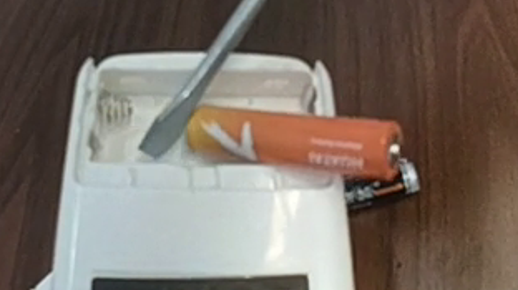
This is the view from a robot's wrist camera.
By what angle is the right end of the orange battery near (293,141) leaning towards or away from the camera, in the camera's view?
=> 22° towards.
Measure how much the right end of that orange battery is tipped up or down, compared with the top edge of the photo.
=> 6° down.
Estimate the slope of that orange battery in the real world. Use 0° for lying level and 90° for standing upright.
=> 4°.
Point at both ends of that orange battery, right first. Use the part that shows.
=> (400,152) and (186,128)
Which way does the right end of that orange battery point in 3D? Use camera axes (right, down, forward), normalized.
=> (0.90, 0.11, -0.41)
